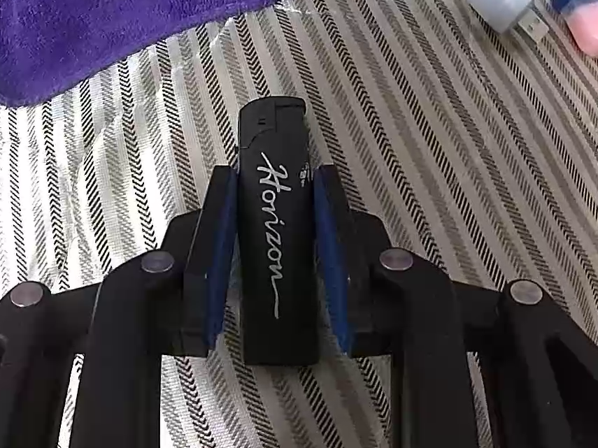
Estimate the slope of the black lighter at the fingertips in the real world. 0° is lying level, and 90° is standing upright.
3°

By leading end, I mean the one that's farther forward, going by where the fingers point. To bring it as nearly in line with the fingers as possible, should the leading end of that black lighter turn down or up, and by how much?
turn it 45° down

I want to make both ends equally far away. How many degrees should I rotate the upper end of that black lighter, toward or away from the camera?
turn it 8° toward the camera

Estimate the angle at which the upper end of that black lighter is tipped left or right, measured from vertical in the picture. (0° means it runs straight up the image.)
3° left

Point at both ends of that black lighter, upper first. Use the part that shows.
269,96 and 284,368

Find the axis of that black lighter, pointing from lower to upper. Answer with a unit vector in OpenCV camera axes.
x=-0.07, y=-0.99, z=0.15

